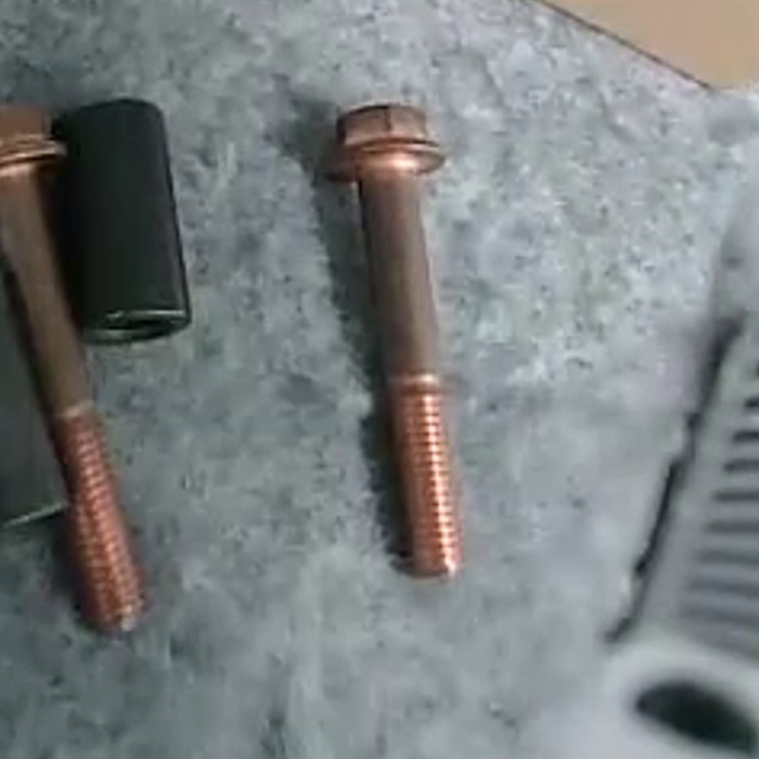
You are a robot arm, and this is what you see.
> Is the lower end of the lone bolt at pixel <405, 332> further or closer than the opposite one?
closer
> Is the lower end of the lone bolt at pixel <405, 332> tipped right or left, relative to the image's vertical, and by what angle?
right by 7 deg
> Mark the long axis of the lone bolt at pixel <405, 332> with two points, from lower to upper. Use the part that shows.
<434, 578> and <379, 104>
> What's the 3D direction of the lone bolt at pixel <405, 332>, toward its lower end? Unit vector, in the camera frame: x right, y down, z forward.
(0.08, 0.99, -0.13)
